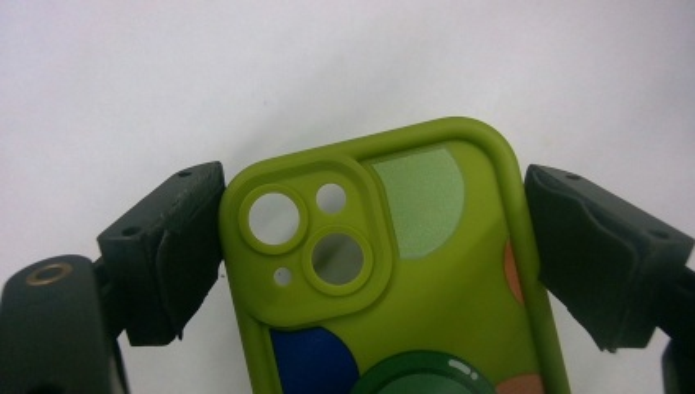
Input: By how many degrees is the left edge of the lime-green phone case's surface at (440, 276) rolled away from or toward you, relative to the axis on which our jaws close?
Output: 1 degree away from me
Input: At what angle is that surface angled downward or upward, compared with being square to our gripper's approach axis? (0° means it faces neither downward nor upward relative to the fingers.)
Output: 19 degrees upward
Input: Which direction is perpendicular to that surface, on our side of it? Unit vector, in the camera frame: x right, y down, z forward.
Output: [-0.01, -0.02, -1.00]
